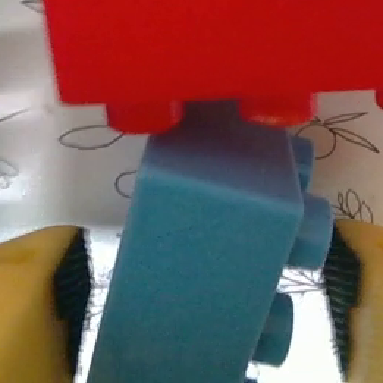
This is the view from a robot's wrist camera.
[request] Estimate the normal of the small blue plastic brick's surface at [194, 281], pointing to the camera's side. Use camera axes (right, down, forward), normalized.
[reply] [-0.10, 0.49, -0.87]
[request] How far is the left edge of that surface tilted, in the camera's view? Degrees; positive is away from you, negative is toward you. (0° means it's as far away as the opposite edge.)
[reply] 7
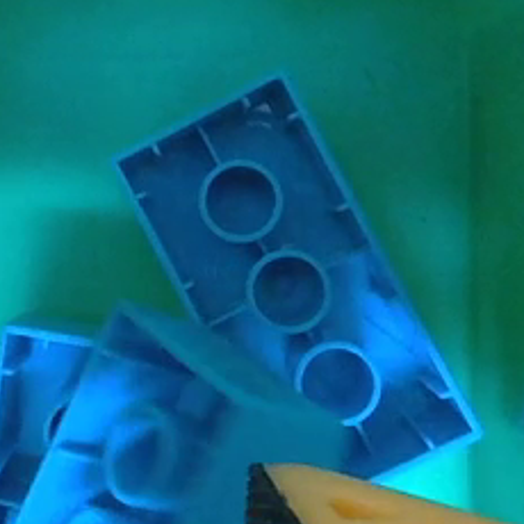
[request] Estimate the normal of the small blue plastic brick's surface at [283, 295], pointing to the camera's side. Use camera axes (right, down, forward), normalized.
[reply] [0.05, 0.04, -1.00]
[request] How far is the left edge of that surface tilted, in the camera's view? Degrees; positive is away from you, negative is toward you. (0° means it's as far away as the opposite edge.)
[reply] -4
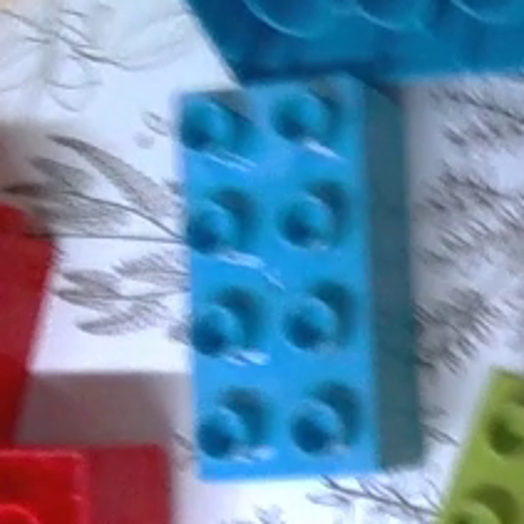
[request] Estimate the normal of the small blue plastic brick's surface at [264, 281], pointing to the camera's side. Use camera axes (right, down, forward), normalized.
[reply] [-0.47, -0.13, -0.87]
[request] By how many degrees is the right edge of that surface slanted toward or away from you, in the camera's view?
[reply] Toward me by 28 degrees
